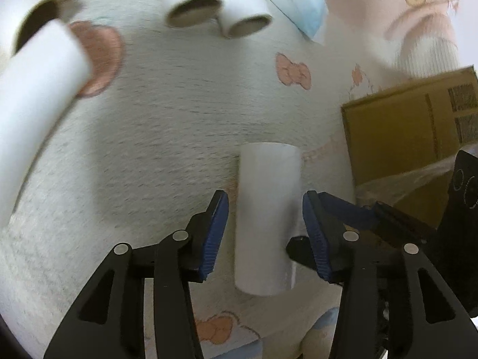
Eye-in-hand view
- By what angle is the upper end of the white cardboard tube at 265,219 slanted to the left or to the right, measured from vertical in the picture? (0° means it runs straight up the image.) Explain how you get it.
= Ends: upper 272,142; lower 258,296
Result: to the right by 5°
